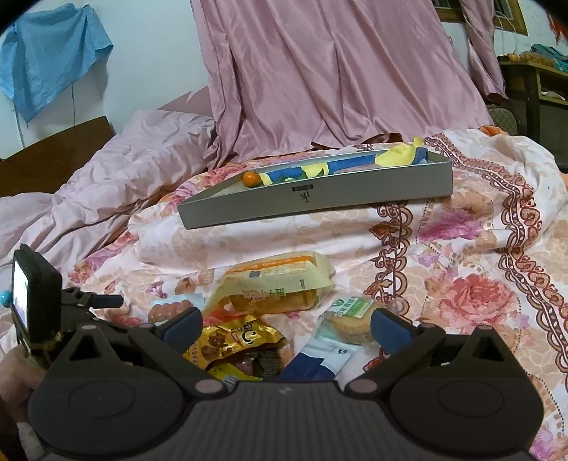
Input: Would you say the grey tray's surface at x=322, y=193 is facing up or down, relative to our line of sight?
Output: Down
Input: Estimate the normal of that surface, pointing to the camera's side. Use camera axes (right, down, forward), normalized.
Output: x=-0.24, y=0.53, z=-0.81
